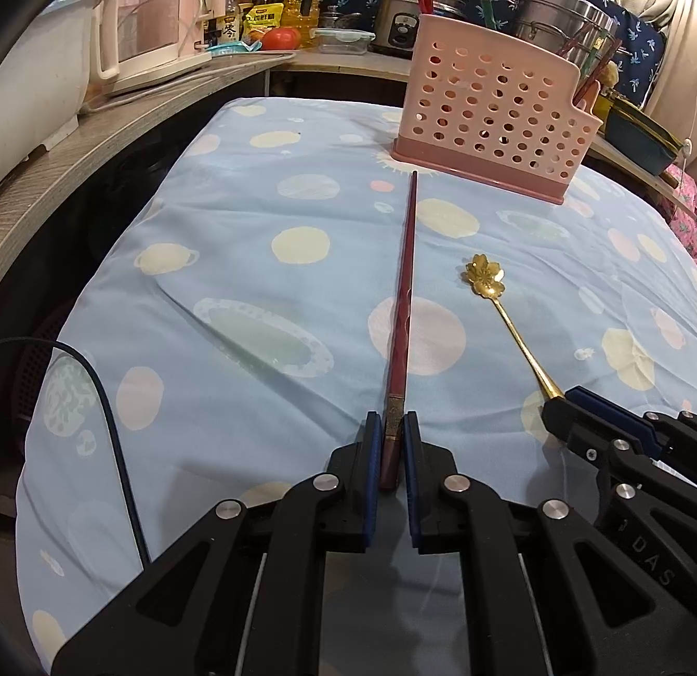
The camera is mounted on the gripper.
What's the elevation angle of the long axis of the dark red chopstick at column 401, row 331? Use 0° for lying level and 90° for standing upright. 0°
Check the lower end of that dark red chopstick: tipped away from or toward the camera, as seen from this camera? toward
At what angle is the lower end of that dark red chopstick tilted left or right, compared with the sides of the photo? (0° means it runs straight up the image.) left by 5°
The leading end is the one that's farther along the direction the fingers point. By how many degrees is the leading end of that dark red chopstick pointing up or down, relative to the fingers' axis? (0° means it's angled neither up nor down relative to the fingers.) up by 39°
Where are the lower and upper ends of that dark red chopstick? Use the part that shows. column 386, row 491 and column 414, row 170
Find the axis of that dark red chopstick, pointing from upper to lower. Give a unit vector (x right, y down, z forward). (-0.16, 0.81, -0.56)
